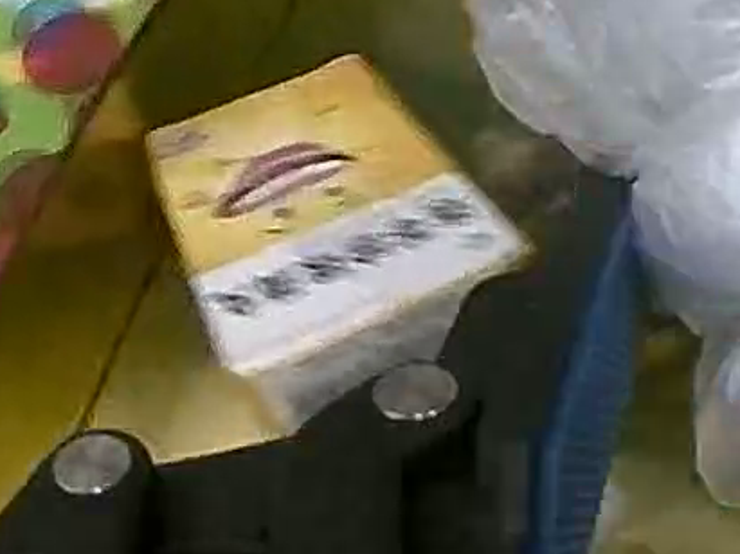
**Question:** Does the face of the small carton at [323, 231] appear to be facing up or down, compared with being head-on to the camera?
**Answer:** up

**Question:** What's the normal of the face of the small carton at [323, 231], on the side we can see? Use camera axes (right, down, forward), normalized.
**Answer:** x=-0.24, y=-0.75, z=-0.61

